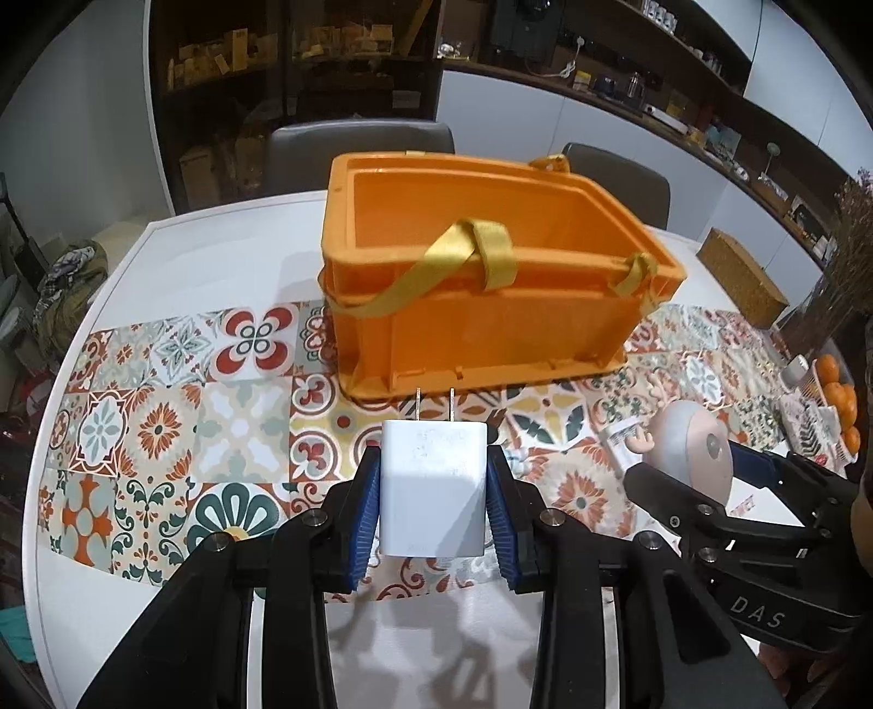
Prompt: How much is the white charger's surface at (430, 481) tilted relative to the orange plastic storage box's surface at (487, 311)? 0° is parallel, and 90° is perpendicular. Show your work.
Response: Normal (right, down, forward): x=0.06, y=-0.41, z=-0.91
Other normal: x=0.18, y=0.86, z=-0.49
Result: 84 degrees

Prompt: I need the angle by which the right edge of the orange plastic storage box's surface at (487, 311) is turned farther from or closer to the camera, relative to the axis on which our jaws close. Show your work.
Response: Normal (right, down, forward): x=0.18, y=0.86, z=-0.49
Line between the fingertips: x=1.00, y=0.01, z=0.02
Result: farther by 10 degrees

